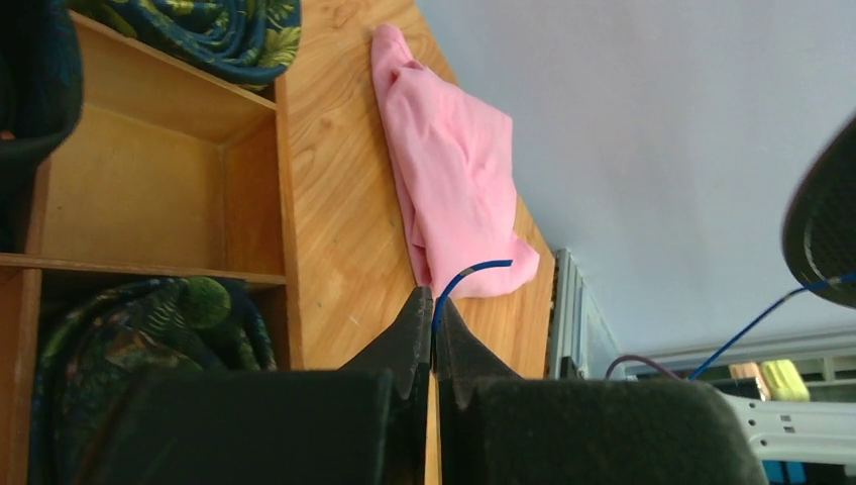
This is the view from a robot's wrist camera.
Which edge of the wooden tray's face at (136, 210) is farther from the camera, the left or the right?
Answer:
the right edge
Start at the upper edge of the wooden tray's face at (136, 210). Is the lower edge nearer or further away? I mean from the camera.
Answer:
nearer
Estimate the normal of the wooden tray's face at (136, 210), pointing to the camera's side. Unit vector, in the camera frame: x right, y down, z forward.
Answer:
x=0.81, y=-0.27, z=-0.52
